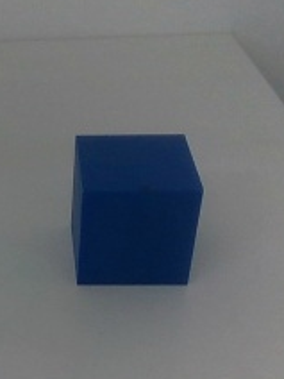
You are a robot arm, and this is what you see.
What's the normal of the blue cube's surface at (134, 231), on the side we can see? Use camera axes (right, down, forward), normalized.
(0.15, 0.51, -0.85)

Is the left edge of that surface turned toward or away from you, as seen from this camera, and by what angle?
10° toward me.

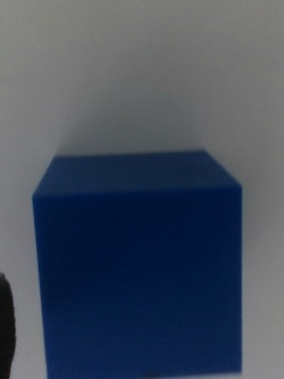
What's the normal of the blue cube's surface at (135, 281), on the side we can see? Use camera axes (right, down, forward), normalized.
(0.03, 0.28, -0.96)

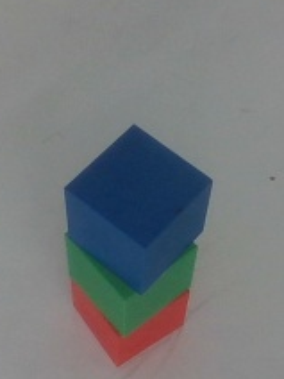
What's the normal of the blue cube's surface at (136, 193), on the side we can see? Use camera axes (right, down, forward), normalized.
(-0.02, -0.51, -0.86)

